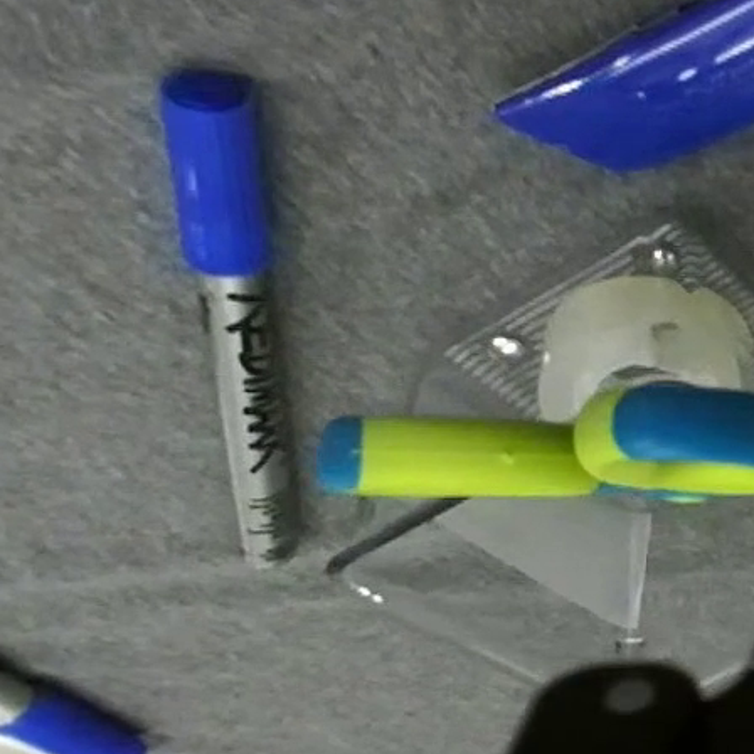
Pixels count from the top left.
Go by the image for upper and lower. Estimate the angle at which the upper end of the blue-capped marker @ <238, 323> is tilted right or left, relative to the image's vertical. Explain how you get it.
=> Ends: upper <202, 69>; lower <271, 565>
Result: 8° left
